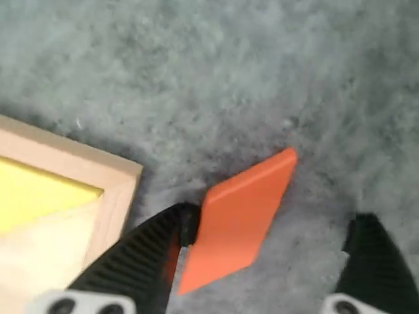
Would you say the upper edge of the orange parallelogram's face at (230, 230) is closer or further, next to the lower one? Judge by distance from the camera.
closer
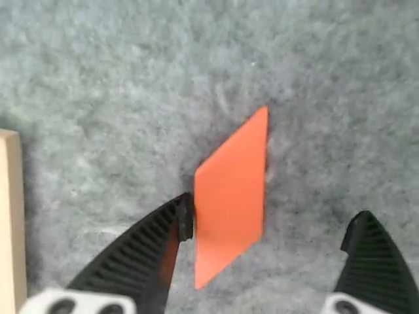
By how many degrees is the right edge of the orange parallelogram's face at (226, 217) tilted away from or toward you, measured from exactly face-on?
0°
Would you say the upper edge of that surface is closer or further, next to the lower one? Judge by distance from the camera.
closer
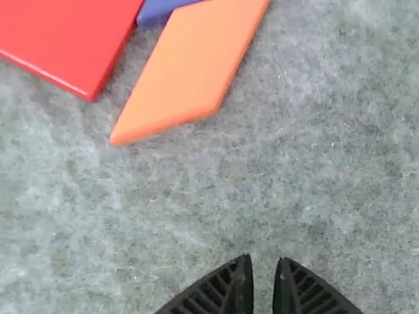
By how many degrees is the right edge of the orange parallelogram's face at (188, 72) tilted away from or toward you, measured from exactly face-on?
5° toward me
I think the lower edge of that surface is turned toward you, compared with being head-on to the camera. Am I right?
yes
